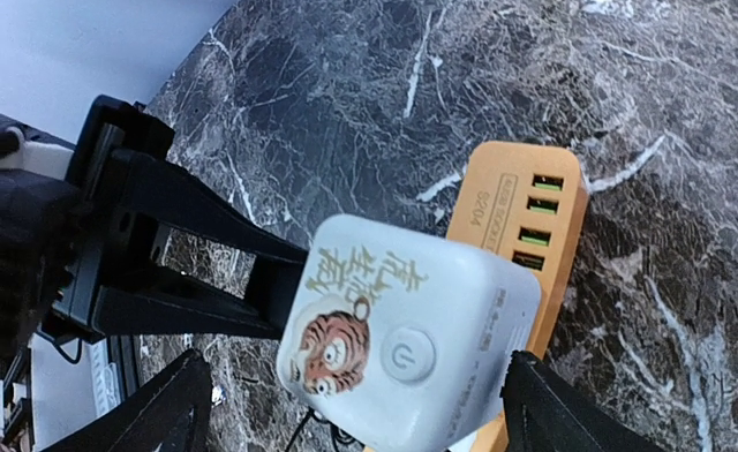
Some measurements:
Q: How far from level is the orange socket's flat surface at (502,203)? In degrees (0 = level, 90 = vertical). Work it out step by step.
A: Normal (right, down, forward): [-0.55, -0.26, -0.80]
Up: [-0.54, -0.28, -0.80]
Result: 1 degree.
